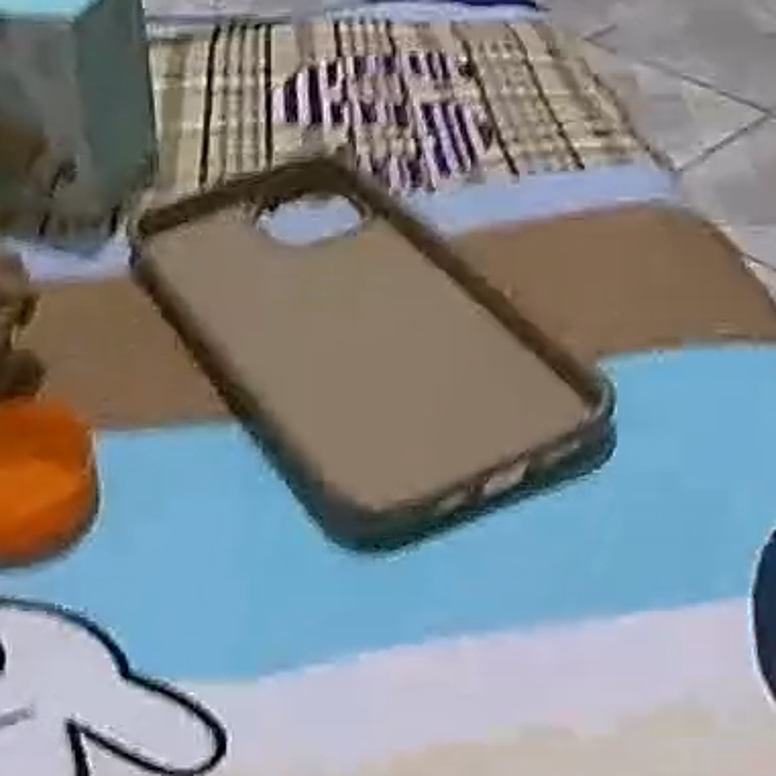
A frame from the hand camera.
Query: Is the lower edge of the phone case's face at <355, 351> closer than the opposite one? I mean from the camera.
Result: Yes.
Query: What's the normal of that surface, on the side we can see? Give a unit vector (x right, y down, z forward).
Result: [-0.01, -0.79, -0.62]
